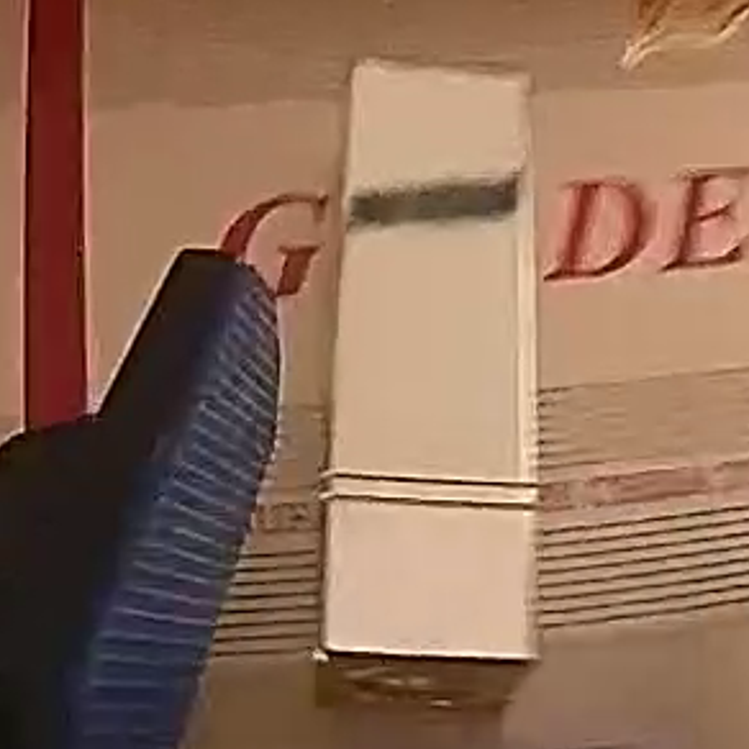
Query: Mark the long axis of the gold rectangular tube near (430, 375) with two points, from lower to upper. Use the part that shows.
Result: (428, 681) and (437, 66)
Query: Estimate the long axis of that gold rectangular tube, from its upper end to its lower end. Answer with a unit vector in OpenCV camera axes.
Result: [-0.04, 0.91, -0.41]
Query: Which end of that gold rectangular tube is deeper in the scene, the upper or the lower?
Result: upper
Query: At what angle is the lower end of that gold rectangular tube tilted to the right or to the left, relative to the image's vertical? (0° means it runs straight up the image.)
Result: left by 1°
